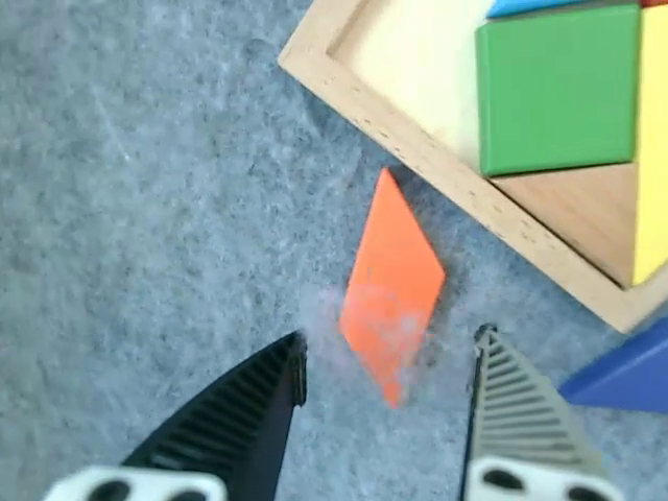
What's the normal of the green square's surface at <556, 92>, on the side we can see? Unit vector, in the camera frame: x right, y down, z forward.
[-0.13, 0.36, -0.92]
